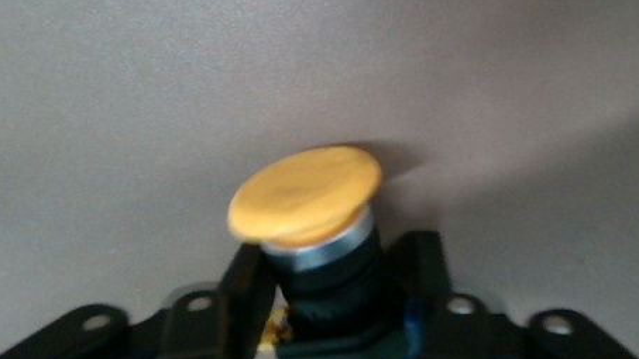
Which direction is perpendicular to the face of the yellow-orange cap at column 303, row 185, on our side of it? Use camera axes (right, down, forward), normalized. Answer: x=-0.27, y=-0.78, z=-0.57
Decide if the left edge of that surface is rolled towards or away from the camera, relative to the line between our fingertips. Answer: away
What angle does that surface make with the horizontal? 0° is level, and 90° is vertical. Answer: 76 degrees
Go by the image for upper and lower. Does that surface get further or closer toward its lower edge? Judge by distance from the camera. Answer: closer
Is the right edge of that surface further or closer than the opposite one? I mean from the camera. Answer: closer
